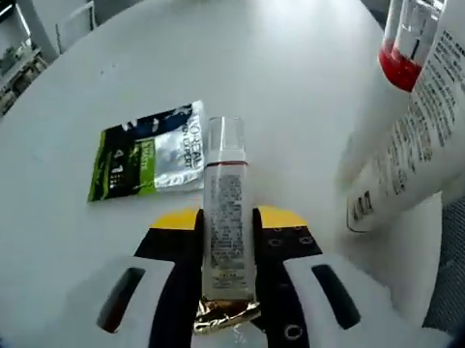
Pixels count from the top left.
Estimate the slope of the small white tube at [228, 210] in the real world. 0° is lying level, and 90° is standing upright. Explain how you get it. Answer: Ends: upper [225, 117]; lower [230, 301]
Axis, lower to upper (right, down, forward): [-0.04, -0.97, 0.24]
Up: [-0.12, -0.45, -0.88]
Result: 14 degrees
